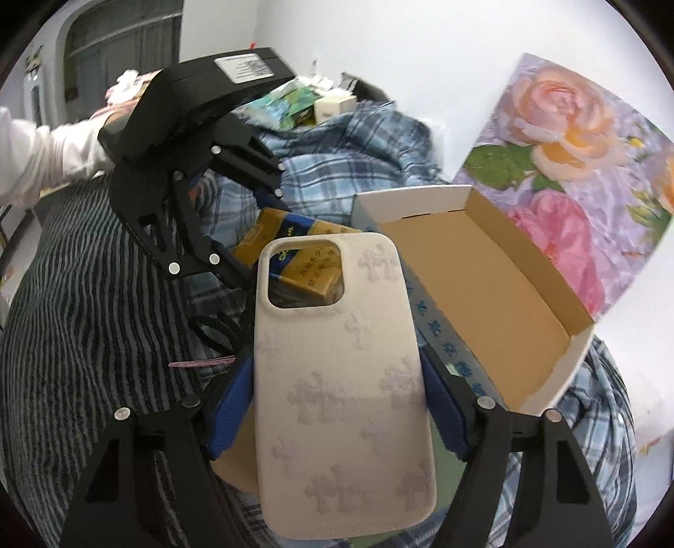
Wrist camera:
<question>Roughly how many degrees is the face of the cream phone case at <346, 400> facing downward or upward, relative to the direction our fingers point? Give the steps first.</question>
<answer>Normal (right, down, forward): (0.00, -0.52, -0.86)
Fingers: (0.00, -0.23, 0.97)
Result: upward by 44 degrees</answer>
